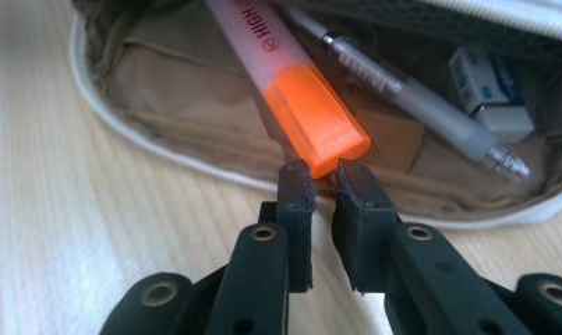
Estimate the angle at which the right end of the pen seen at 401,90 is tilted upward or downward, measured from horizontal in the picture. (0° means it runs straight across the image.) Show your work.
Ends: right 528,179; left 287,11
Result: Downward by 35 degrees
